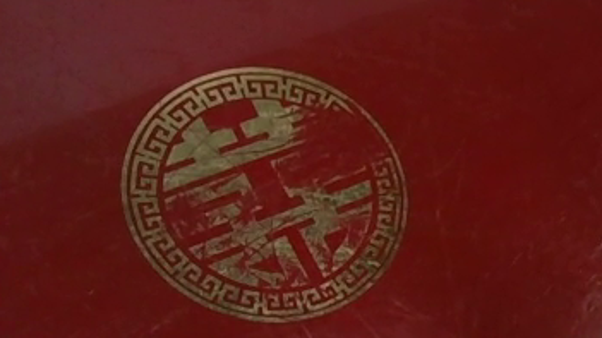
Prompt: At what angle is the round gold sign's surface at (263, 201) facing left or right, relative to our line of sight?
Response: 14° left

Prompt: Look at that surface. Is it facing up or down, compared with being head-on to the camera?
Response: up

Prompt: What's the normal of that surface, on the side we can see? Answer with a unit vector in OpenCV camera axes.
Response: (-0.19, -0.21, -0.96)

